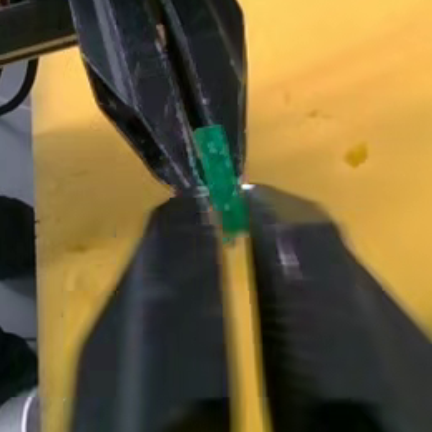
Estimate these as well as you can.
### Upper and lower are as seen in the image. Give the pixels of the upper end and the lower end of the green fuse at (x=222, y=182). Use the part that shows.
(x=206, y=126) and (x=239, y=239)

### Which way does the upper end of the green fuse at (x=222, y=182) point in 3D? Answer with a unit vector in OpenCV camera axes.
(-0.21, -0.79, 0.58)

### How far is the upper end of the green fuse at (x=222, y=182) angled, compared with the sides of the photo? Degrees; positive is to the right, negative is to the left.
-16

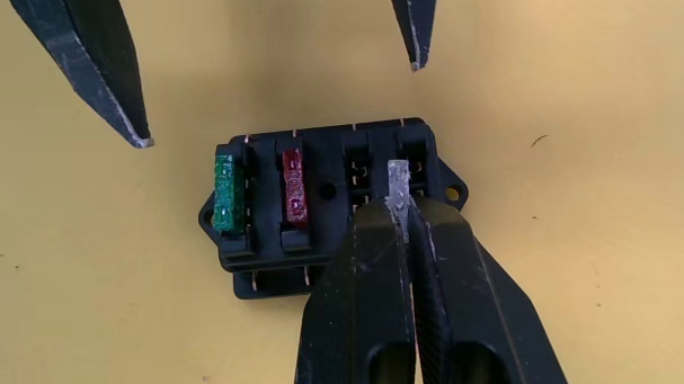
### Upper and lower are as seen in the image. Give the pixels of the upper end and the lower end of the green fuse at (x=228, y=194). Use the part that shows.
(x=229, y=155) and (x=228, y=233)

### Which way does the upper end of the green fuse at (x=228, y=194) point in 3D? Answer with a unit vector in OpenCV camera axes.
(-0.06, -0.97, 0.24)

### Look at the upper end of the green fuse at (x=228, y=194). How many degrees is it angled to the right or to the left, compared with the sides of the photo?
0 degrees

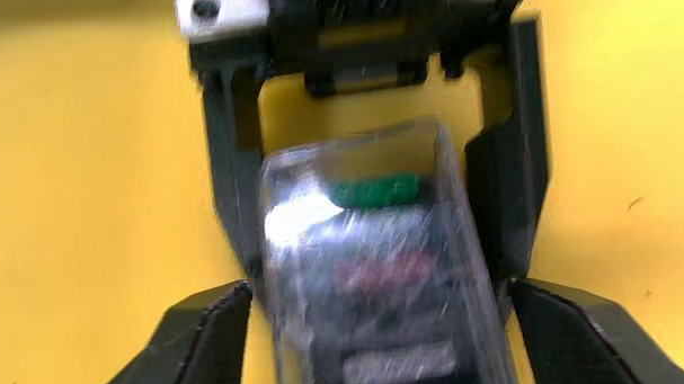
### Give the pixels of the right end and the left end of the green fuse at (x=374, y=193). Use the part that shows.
(x=419, y=188) and (x=329, y=197)

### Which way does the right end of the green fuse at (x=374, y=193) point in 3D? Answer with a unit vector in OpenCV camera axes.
(0.99, -0.10, -0.13)

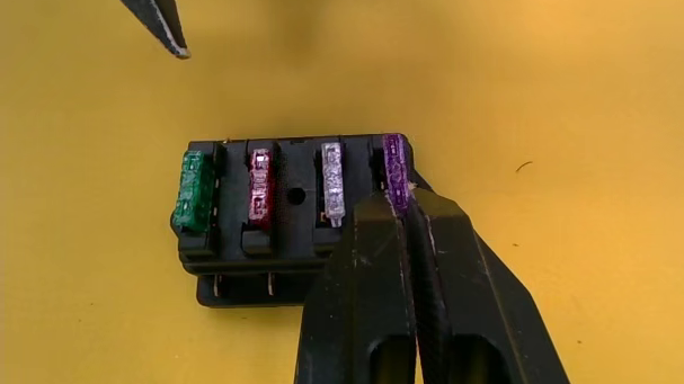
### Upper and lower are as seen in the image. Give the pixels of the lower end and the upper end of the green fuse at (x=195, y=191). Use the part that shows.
(x=190, y=231) and (x=201, y=151)

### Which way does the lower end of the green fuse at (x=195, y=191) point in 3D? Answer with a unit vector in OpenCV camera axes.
(0.02, 0.90, -0.43)

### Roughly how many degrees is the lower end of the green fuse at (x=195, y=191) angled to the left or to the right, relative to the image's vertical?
left by 8 degrees

